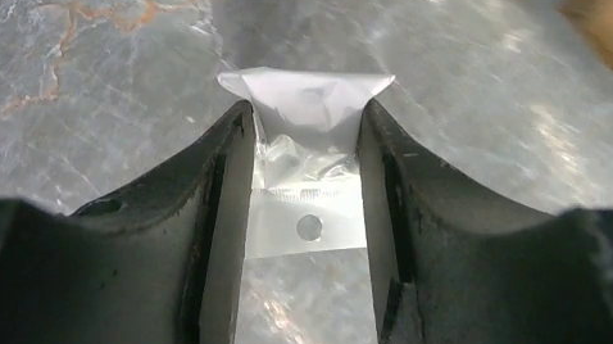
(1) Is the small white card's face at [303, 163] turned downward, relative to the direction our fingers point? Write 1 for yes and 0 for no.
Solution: 0
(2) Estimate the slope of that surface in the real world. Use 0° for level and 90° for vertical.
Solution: 5°.
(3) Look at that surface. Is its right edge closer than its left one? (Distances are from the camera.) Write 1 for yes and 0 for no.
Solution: 0
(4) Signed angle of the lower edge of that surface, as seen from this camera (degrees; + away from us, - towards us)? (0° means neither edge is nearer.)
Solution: 38
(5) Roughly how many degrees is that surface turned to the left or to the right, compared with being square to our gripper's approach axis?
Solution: Right by 9°.
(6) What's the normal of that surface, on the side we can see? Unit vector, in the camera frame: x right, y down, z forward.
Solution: [0.13, 0.62, -0.77]
